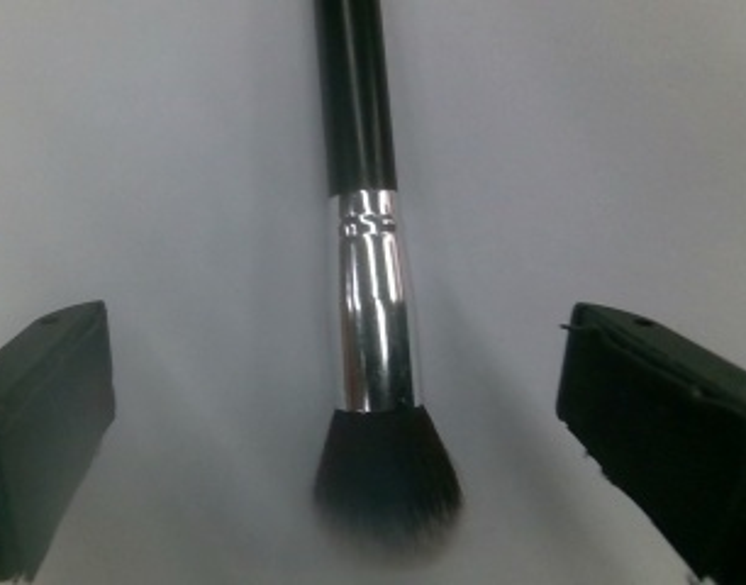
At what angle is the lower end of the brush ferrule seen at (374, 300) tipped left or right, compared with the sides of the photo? Right by 7 degrees.
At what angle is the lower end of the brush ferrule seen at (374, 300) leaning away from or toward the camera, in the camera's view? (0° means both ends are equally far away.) Toward the camera by 1 degree.
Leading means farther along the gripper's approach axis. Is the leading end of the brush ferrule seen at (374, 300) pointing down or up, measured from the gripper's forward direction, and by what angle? Up by 69 degrees.
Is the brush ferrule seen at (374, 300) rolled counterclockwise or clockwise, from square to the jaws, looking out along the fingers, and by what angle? Counterclockwise by 7 degrees.
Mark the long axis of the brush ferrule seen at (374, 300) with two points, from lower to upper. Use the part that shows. (386, 410) and (361, 190)
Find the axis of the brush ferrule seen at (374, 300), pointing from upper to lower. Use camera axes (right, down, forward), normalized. x=0.11, y=0.99, z=-0.03
